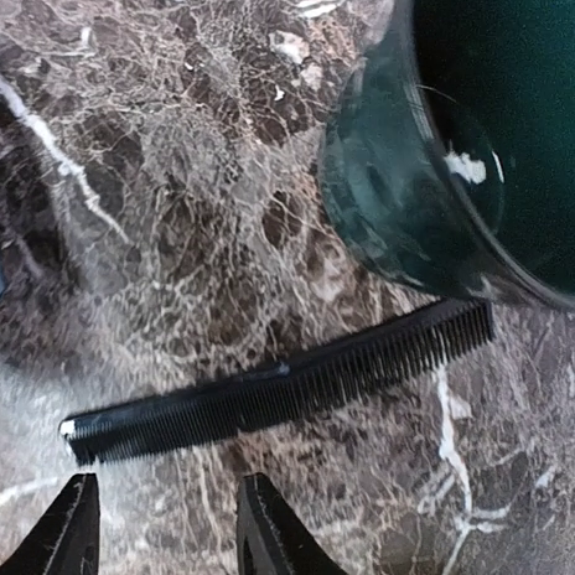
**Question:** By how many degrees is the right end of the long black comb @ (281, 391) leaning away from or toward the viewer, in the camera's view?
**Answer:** away from the viewer by 5°

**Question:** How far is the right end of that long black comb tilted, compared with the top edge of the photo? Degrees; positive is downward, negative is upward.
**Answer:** -18

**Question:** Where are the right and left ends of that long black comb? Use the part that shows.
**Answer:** (491, 309) and (63, 449)

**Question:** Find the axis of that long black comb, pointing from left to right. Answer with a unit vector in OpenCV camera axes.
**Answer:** [0.94, -0.30, 0.16]

